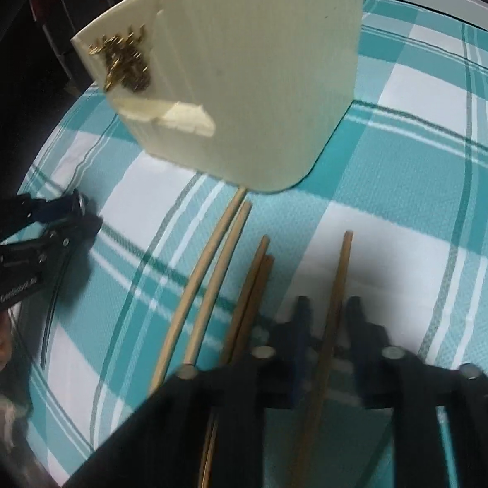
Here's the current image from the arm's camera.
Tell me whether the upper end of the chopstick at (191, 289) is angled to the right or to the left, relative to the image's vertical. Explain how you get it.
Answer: Ends: upper (244, 187); lower (152, 395)
Result: To the right.
